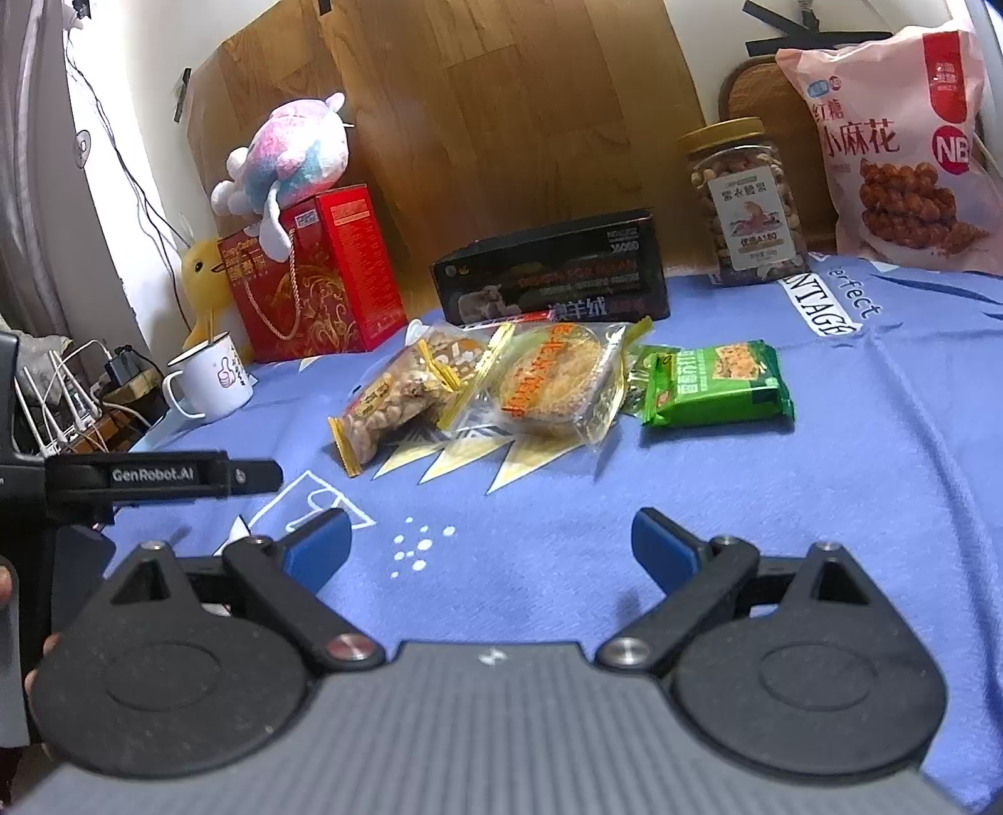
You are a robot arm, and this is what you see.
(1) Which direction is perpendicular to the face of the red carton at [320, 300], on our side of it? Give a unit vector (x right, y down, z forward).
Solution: (-0.29, 0.48, -0.83)
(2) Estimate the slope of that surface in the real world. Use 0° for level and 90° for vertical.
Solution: 86°
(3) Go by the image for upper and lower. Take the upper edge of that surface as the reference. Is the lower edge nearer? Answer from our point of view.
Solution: no
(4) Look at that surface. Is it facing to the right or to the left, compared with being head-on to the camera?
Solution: left
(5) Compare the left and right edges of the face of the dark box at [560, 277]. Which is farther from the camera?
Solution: left
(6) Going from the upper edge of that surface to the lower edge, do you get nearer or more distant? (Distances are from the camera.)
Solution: more distant
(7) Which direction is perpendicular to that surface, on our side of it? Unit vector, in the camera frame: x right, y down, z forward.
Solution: (-0.32, 0.46, -0.83)
